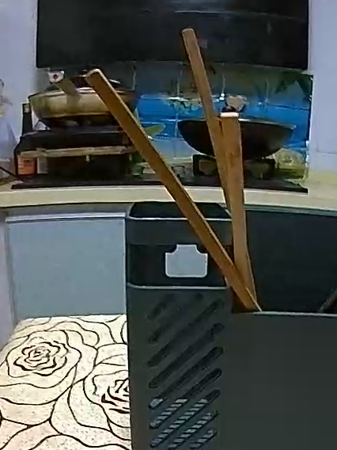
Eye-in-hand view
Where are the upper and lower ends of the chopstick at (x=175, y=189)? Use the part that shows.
(x=89, y=71) and (x=254, y=311)

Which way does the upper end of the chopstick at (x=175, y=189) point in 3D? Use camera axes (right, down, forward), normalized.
x=-0.52, y=-0.75, z=-0.41

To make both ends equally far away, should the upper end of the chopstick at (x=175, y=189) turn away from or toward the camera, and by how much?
turn it 23 degrees away from the camera

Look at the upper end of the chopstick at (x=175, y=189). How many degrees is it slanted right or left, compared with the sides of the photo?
34 degrees left

